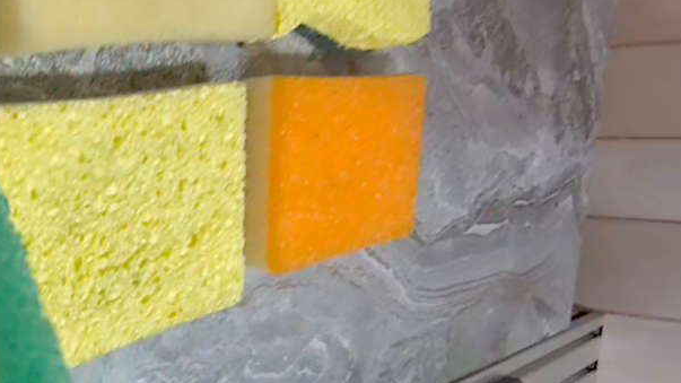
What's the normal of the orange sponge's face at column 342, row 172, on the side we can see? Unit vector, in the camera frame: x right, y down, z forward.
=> x=0.86, y=0.07, z=-0.50
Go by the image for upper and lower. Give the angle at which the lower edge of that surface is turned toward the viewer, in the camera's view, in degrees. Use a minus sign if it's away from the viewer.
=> -7
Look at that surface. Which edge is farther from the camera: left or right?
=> Right.
